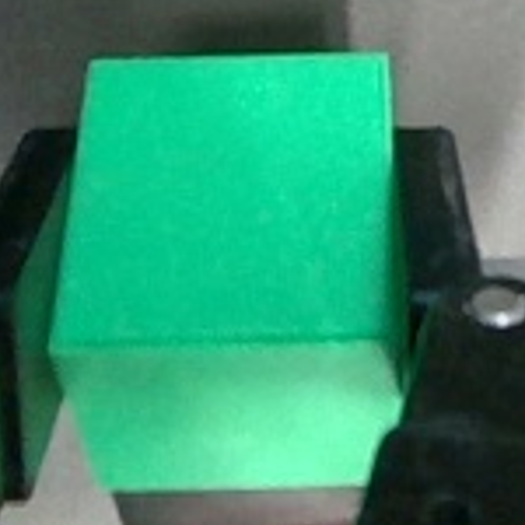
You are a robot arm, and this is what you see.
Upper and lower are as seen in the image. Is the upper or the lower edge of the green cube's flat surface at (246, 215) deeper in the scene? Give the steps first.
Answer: Normal (right, down, forward): [-0.02, -0.50, -0.87]
Result: Upper.
